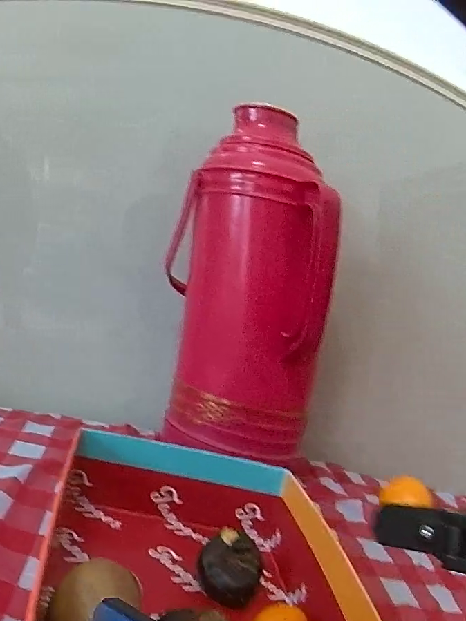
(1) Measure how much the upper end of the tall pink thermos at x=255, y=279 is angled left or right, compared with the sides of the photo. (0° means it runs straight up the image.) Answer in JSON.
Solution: {"direction": "right", "degrees": 3}
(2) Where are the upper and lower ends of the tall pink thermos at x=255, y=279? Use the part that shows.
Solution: x=251, y=102 and x=233, y=458
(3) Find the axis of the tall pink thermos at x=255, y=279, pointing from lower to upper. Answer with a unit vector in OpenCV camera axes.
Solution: [0.12, -0.99, -0.02]
